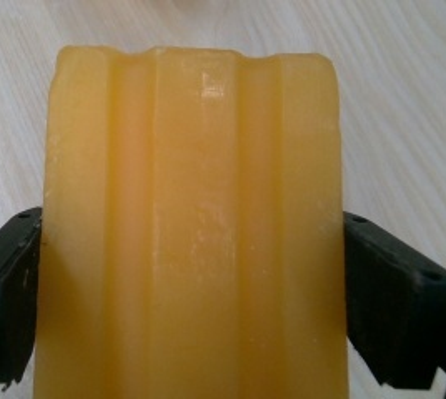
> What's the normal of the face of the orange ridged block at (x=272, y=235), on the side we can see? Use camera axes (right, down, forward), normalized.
(0.19, -0.10, -0.98)
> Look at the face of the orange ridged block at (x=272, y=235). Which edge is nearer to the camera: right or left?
Left
